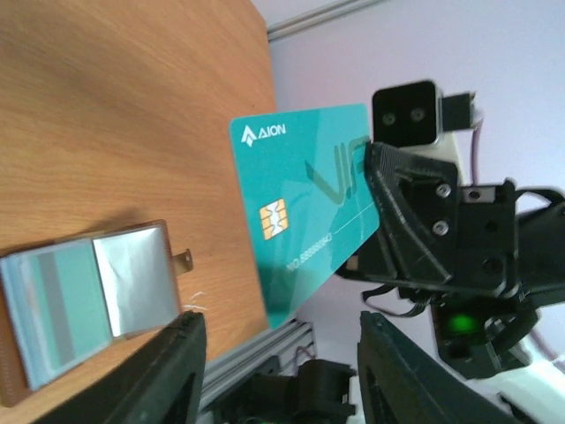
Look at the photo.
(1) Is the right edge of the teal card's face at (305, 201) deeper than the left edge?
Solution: Yes
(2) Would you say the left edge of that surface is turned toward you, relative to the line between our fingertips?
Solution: Yes
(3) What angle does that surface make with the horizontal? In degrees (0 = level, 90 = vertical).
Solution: 15 degrees
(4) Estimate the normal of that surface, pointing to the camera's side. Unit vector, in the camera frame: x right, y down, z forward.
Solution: (0.82, -0.03, -0.57)
